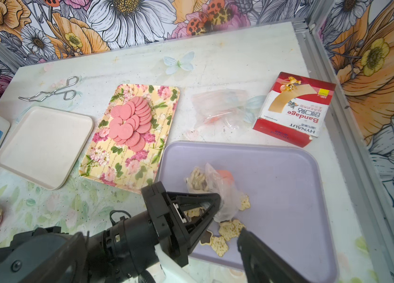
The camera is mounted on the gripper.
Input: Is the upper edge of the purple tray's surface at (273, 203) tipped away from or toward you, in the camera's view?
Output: away
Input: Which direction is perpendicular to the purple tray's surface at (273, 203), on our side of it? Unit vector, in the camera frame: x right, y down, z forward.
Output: (-0.02, -0.45, -0.89)
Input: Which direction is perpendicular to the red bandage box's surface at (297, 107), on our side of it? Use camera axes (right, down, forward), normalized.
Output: (-0.03, -0.45, -0.89)
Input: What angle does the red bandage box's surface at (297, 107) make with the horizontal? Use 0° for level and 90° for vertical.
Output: 1°
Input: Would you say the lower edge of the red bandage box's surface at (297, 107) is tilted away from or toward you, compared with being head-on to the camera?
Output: toward
